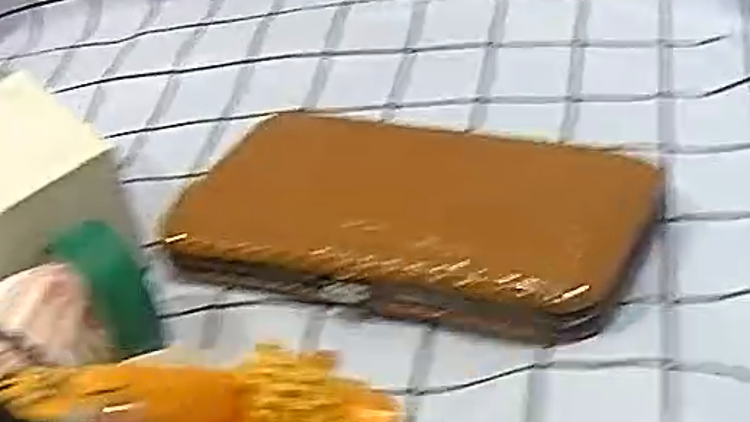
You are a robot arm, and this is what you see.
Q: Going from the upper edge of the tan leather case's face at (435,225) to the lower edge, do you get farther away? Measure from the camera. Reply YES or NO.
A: NO
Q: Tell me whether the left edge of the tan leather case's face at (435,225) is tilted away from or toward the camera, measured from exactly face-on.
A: away
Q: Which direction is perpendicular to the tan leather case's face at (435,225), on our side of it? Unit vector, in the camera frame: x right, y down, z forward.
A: x=-0.17, y=-0.79, z=-0.59
